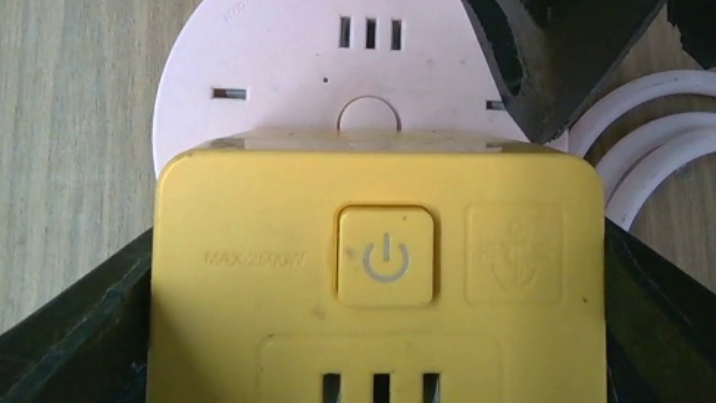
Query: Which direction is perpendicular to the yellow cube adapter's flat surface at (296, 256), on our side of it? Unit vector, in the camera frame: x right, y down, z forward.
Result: (0.01, 0.13, -0.99)
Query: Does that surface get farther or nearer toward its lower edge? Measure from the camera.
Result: Farther.
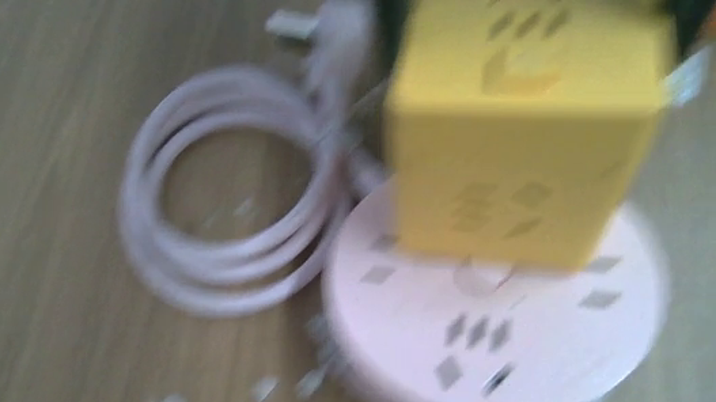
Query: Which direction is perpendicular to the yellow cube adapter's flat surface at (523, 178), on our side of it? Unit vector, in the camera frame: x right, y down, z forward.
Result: (-0.19, 0.73, -0.65)
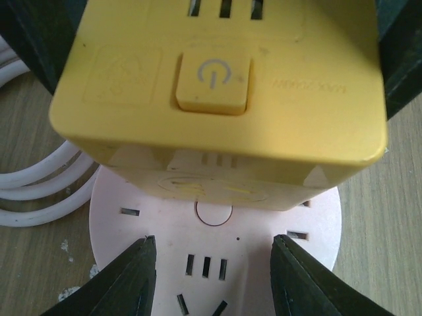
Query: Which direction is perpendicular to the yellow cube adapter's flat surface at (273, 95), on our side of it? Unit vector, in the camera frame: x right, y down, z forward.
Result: (-0.03, -0.29, -0.96)
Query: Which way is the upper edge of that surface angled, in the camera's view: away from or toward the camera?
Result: Away from the camera.
